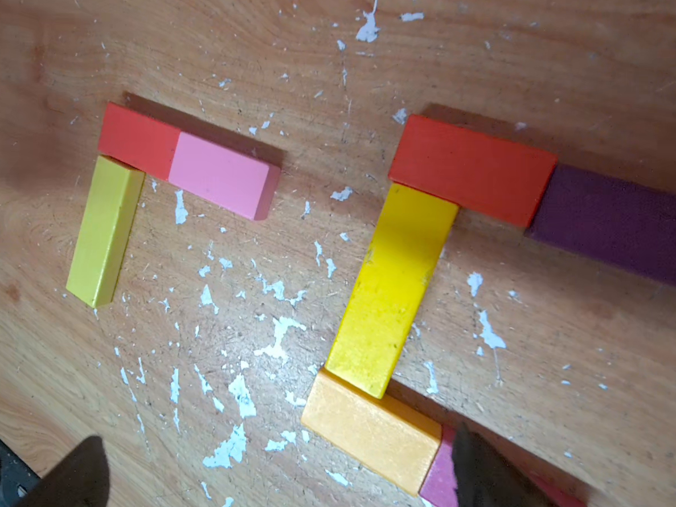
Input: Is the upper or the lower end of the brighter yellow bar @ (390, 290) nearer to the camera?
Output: Upper
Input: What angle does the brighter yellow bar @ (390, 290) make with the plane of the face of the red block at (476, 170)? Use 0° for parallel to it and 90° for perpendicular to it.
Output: 0 degrees
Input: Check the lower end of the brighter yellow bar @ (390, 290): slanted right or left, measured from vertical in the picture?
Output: Left
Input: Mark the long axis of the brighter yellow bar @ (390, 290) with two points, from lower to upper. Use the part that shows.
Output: (356, 387) and (424, 192)
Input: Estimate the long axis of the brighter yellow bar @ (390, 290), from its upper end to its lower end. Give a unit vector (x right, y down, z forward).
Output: (-0.32, 0.93, 0.15)
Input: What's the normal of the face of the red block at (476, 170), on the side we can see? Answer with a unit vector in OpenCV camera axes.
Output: (-0.26, 0.06, -0.96)
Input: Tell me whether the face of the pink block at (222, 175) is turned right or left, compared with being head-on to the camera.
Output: Left
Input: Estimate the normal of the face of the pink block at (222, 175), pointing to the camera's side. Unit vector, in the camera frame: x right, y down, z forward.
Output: (-0.27, 0.09, -0.96)
